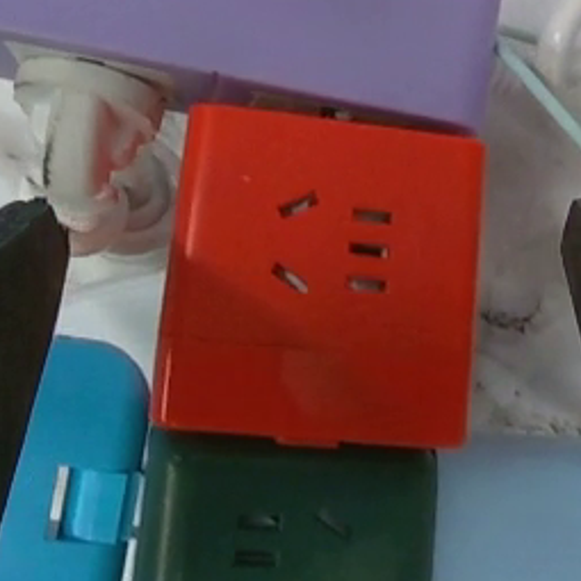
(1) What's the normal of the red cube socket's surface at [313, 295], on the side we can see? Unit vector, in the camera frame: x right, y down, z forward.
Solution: [0.09, 0.03, -1.00]
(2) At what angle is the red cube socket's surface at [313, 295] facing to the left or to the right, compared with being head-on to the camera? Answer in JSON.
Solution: {"direction": "right", "degrees": 7}
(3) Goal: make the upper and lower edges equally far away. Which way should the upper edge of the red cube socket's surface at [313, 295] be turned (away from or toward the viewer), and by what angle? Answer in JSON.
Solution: {"turn": "away", "degrees": 2}
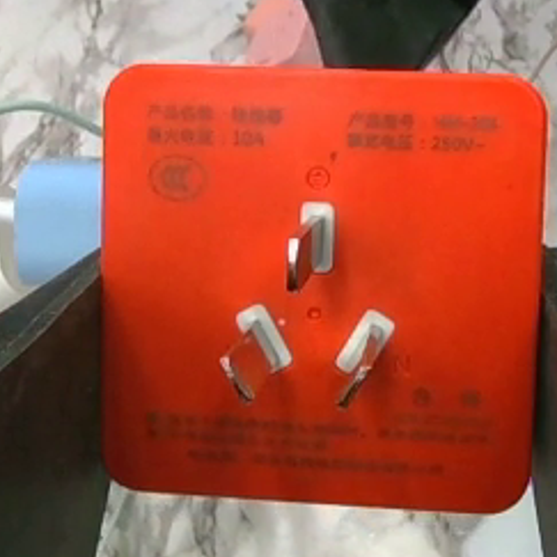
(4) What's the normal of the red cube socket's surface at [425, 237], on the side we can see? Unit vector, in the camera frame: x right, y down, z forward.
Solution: [-0.17, 0.19, -0.97]
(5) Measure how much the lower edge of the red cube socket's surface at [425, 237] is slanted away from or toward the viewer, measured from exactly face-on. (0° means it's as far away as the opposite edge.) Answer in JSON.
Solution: {"direction": "away", "degrees": 8}
